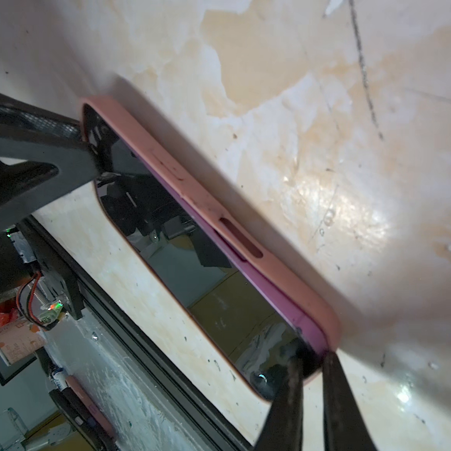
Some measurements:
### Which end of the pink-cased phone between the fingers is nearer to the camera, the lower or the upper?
The lower end.

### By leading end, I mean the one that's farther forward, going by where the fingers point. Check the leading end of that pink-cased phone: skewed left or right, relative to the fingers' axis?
Left.

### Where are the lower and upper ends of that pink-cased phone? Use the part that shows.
(338, 346) and (92, 94)

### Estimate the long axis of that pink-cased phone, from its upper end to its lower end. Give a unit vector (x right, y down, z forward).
x=0.64, y=0.65, z=-0.41

